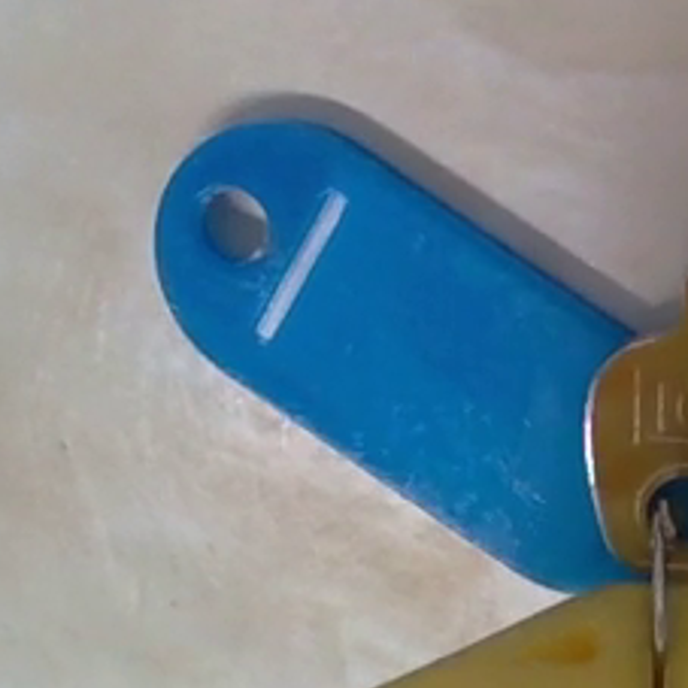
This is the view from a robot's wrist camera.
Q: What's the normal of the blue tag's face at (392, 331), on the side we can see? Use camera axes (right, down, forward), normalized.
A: [-0.46, 0.39, -0.80]
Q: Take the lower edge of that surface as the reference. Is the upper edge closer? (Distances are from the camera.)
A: yep
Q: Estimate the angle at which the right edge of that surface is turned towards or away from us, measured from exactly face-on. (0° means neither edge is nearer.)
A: 28 degrees towards us
